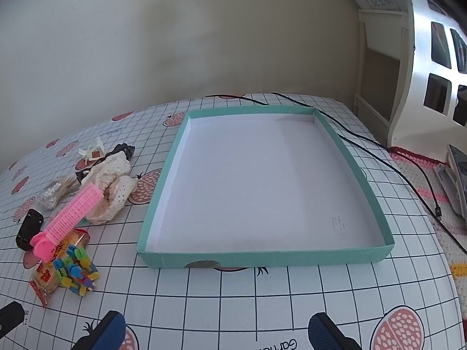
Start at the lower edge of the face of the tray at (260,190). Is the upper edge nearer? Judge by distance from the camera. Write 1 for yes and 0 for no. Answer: 0
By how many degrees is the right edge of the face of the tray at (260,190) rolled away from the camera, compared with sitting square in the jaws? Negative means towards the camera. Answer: -9
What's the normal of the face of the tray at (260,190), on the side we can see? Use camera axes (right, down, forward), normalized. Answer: (-0.09, -0.77, -0.63)
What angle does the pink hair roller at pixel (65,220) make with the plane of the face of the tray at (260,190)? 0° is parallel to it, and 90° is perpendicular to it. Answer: 1°
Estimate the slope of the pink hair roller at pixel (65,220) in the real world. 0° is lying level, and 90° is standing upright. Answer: 1°
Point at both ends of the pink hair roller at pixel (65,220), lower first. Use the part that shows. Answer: (35,256) and (98,188)
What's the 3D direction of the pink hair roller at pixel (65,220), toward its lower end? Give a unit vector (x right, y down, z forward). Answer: (-0.57, 0.56, -0.60)
